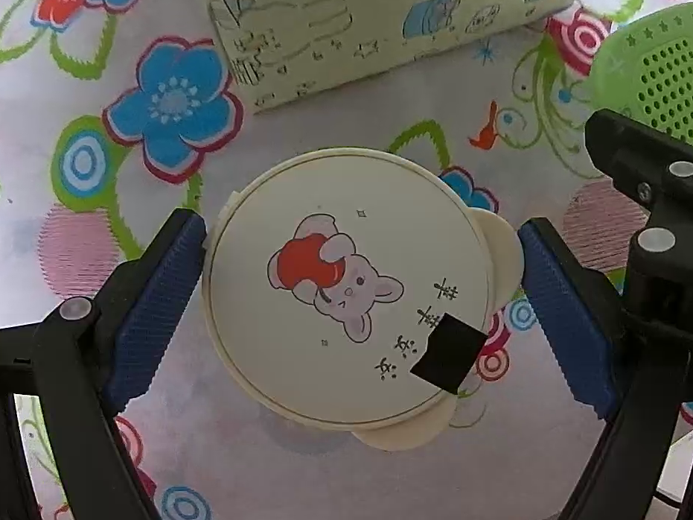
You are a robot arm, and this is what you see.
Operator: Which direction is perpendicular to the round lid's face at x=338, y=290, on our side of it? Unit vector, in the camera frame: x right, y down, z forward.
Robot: x=0.00, y=-0.05, z=-1.00
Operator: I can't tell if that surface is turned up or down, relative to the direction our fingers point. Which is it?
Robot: up
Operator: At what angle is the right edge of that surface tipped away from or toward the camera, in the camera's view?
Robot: 1° toward the camera
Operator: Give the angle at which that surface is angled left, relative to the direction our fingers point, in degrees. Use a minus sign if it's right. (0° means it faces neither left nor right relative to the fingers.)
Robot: 0
